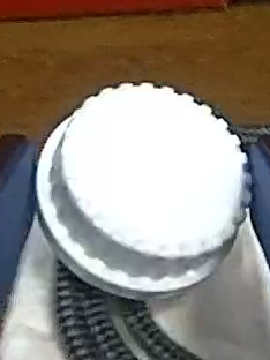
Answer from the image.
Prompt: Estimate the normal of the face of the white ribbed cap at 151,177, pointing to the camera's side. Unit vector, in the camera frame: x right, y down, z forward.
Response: [0.11, -0.47, -0.88]

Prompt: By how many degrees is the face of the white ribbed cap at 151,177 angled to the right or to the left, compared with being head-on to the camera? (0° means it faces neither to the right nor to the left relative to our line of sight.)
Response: to the right by 8°

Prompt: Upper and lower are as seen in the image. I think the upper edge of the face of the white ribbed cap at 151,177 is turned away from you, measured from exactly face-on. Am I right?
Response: yes

